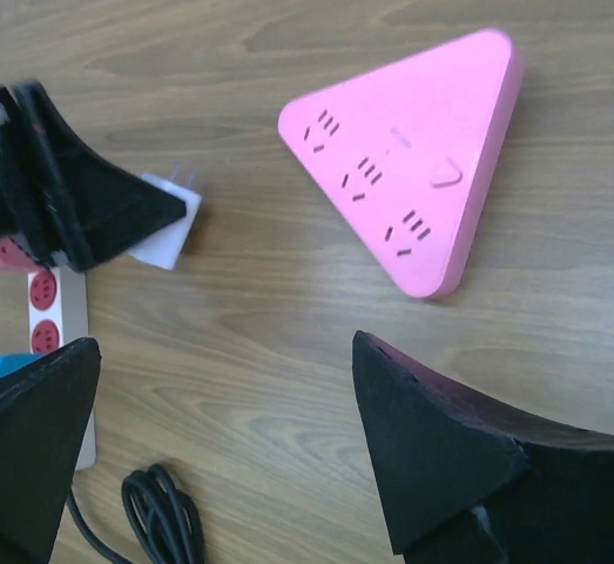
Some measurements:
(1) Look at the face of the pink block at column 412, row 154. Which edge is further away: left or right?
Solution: the left edge
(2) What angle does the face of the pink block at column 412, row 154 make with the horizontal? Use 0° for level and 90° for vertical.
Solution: 11 degrees
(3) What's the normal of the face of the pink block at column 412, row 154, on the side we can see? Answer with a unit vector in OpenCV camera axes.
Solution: (-0.54, 0.01, -0.84)
